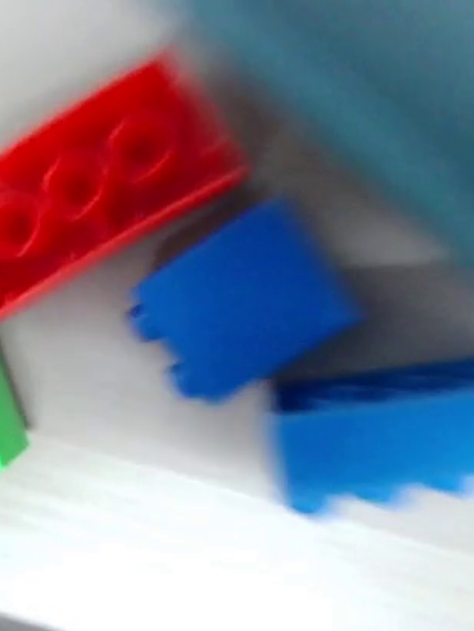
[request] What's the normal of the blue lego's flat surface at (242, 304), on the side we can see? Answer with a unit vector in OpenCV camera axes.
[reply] [-0.05, 0.10, -0.99]
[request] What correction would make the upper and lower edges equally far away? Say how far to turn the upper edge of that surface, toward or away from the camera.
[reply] Turn it 5° away from the camera.
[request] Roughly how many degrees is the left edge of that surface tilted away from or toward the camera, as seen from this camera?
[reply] 3° away.
